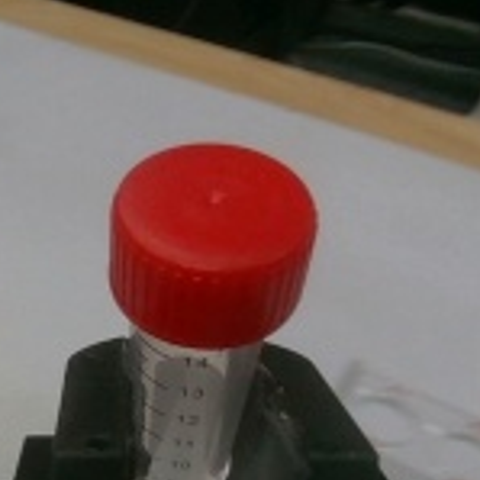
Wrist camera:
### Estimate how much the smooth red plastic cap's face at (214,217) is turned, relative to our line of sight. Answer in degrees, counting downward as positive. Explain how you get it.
Normal (right, down, forward): x=0.09, y=-0.71, z=-0.70
Result: -47

